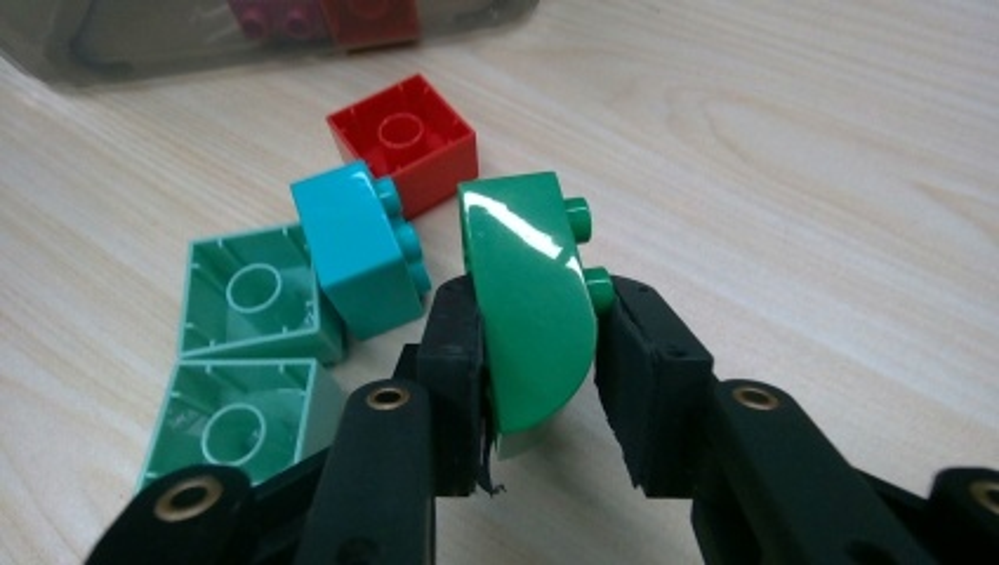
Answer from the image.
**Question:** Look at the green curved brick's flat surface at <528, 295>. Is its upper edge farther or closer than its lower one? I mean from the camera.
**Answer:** farther

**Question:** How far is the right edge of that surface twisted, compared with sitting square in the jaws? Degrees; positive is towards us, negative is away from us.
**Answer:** 3

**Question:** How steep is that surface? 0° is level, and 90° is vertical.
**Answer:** 15°

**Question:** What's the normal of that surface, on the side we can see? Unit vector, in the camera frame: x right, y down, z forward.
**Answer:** [-0.04, -0.24, -0.97]

